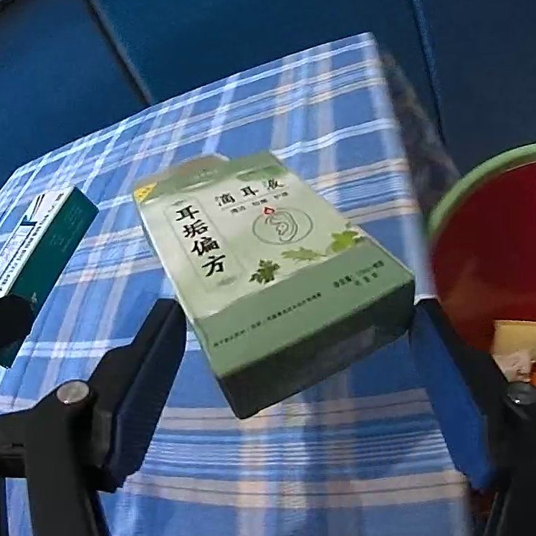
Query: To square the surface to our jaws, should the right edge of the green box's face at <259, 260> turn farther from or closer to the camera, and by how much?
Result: turn it 6° farther from the camera
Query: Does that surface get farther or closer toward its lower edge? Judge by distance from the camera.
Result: closer
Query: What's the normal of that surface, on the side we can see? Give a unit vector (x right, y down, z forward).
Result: x=-0.15, y=-0.65, z=-0.75
